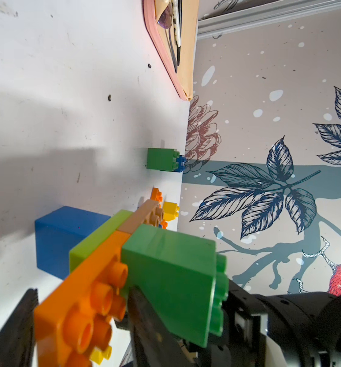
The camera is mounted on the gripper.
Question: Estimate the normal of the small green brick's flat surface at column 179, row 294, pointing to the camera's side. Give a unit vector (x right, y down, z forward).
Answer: (-0.07, 0.18, -0.98)

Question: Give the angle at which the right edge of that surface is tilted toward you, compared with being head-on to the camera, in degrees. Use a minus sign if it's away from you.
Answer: 6

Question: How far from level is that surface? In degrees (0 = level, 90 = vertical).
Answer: 84°.

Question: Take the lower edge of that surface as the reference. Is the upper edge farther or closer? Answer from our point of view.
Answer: Closer.

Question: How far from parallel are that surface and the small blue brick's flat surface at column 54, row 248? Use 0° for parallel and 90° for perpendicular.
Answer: 6°.

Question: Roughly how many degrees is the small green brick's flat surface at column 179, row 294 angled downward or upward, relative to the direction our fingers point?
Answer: Up by 16°.

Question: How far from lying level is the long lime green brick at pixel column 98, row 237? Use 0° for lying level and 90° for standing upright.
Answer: 4°.

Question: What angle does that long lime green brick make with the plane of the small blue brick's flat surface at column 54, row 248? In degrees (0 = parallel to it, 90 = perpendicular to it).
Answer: 75°.

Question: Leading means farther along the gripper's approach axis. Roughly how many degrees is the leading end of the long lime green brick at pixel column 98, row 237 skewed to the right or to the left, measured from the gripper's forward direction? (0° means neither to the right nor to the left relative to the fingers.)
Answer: Right by 37°.

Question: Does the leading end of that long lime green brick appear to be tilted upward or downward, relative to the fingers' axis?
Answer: Down.

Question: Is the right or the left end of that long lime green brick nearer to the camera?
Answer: Left.

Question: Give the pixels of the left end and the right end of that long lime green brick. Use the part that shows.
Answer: column 65, row 266 and column 129, row 209

